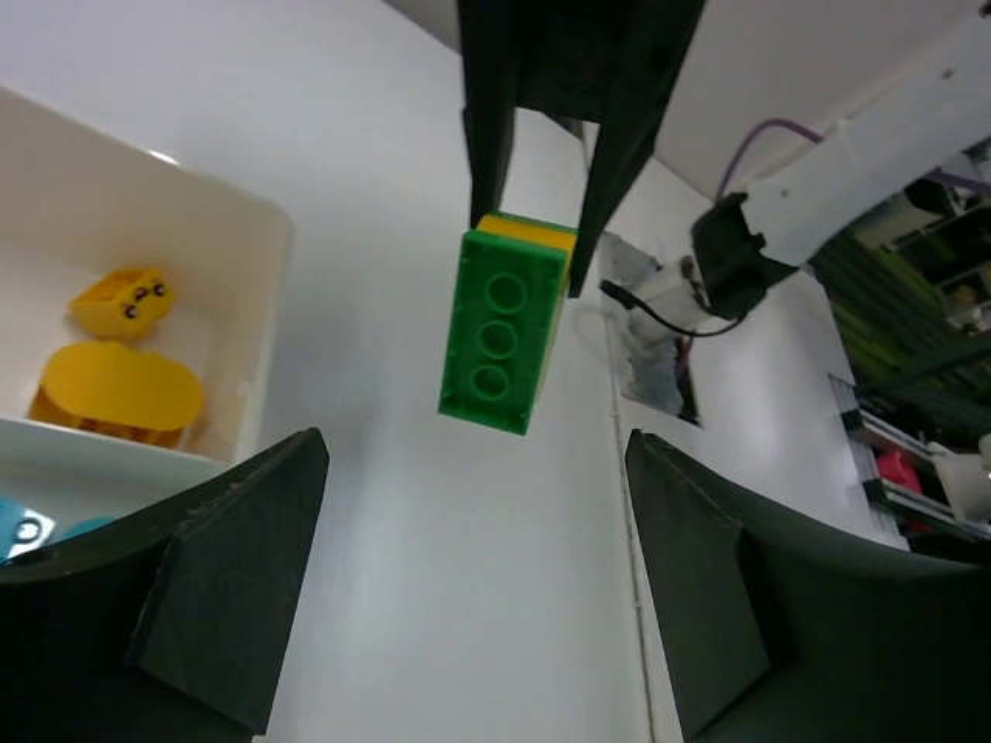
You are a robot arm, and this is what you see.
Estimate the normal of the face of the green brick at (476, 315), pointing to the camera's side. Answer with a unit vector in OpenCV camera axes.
[-0.21, 0.43, -0.88]
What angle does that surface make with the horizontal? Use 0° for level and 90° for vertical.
72°.
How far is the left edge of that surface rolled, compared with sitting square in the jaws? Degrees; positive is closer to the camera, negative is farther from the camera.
-12
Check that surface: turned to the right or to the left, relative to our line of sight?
To the left.
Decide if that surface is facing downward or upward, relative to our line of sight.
Downward.
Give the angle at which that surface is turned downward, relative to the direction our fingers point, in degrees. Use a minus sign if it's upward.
-24
